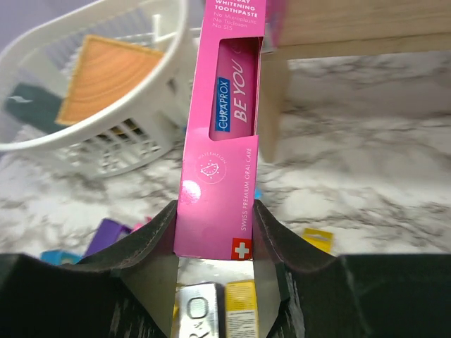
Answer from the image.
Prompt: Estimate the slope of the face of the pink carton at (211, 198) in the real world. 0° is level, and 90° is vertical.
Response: 27°

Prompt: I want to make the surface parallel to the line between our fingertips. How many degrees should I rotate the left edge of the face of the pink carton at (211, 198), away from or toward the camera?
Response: turn it 4° away from the camera

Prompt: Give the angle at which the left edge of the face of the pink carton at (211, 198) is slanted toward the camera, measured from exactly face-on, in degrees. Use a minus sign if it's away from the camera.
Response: 1

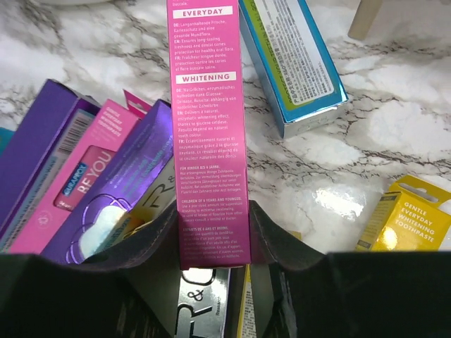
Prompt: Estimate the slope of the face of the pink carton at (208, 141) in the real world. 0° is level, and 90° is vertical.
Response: 11°

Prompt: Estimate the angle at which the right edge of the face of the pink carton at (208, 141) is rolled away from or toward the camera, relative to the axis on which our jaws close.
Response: 2° toward the camera

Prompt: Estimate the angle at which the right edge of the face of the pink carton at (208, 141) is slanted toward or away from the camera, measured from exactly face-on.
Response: 6° toward the camera

